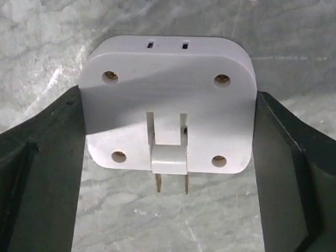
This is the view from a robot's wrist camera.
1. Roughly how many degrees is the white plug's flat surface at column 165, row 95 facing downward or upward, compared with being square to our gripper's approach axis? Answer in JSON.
{"direction": "up", "degrees": 22}
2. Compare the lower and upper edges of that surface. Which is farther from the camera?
Lower.
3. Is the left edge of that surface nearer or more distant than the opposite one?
More distant.
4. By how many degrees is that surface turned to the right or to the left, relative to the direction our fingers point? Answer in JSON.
{"direction": "left", "degrees": 4}
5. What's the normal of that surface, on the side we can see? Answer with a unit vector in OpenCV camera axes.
x=-0.12, y=0.63, z=-0.77
